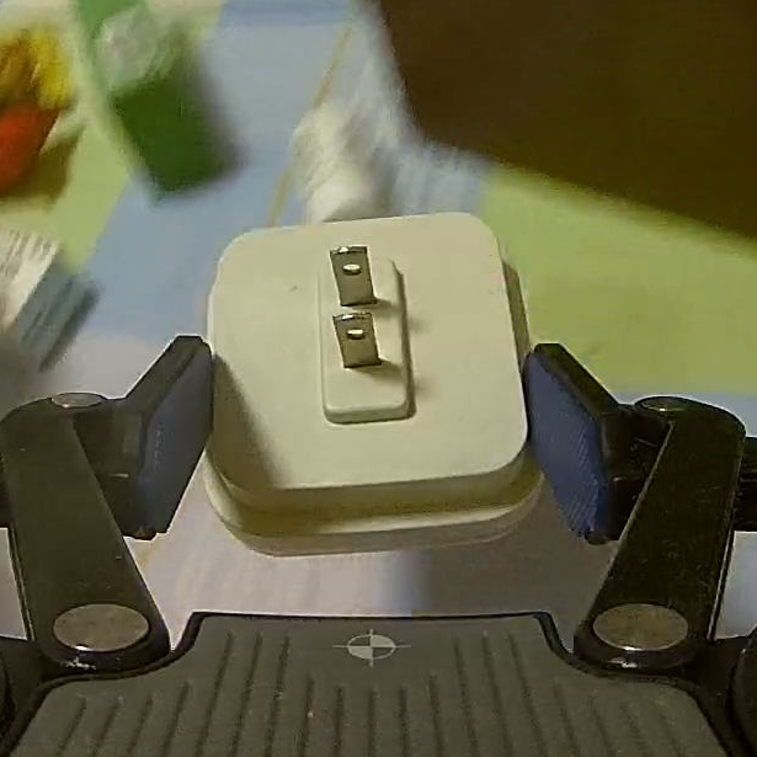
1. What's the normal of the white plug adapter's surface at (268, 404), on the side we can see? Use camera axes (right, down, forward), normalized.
[-0.07, -0.47, -0.88]
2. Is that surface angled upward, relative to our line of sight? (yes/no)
yes
